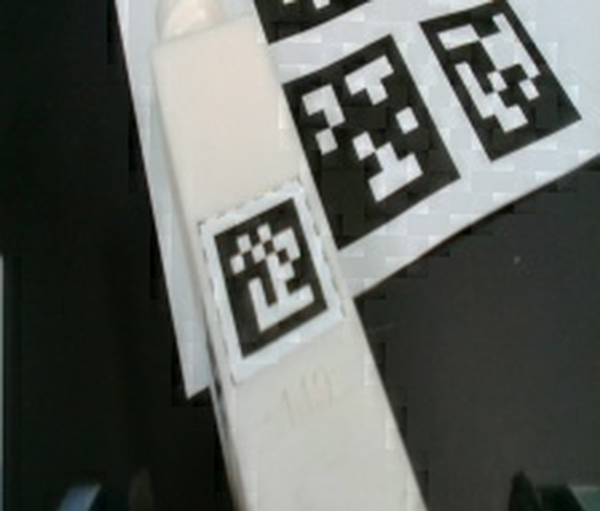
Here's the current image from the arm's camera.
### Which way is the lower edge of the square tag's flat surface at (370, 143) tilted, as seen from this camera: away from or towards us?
Towards.

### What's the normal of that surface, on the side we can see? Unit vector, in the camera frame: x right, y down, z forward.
x=0.06, y=-0.62, z=-0.78

